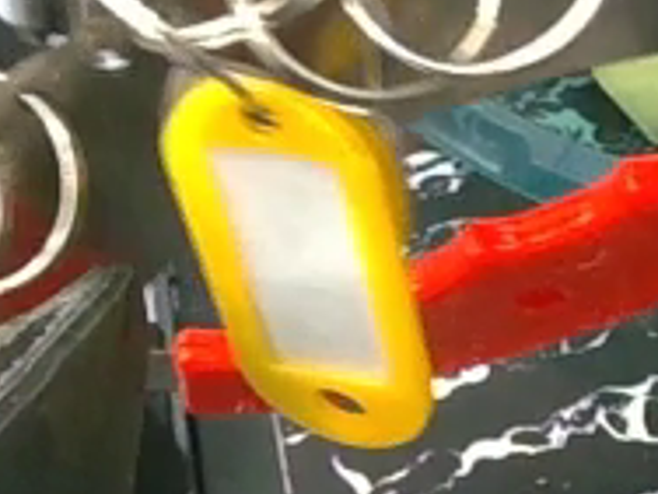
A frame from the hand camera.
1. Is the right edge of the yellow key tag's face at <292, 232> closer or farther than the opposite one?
closer
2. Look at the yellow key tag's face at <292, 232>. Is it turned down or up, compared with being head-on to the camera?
down
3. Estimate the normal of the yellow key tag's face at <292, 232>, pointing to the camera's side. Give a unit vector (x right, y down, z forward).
[-0.30, 0.65, -0.70]
